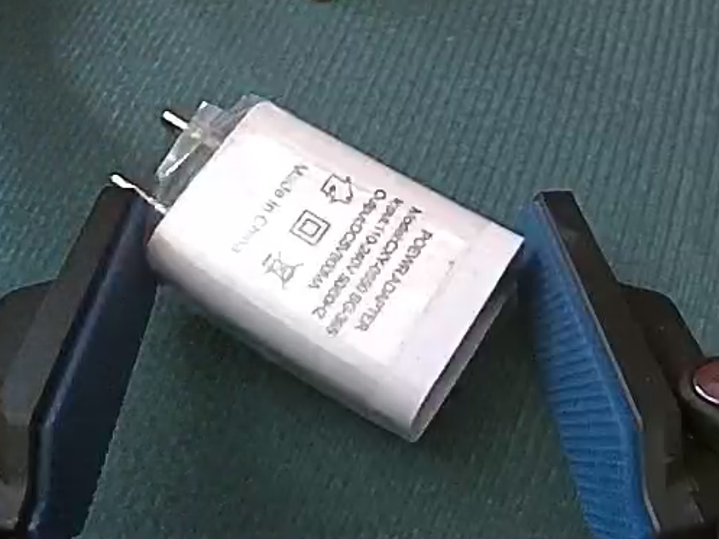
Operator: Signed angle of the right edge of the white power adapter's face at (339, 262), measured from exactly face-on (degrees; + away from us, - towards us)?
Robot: -4
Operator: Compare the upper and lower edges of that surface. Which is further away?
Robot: upper
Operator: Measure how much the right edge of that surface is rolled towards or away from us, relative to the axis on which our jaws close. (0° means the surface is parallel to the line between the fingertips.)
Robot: 5 degrees towards
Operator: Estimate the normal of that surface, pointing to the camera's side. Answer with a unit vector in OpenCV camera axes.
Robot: (-0.05, -0.31, -0.95)
